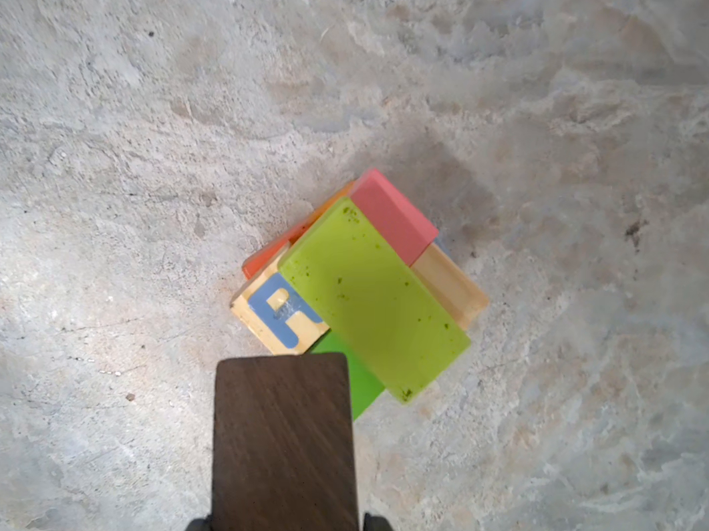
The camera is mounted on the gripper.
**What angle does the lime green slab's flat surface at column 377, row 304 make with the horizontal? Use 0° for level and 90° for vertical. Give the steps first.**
Normal (right, down, forward): (0.11, 0.14, -0.98)
Up: (0.16, 0.21, -0.96)
Result: 5 degrees.

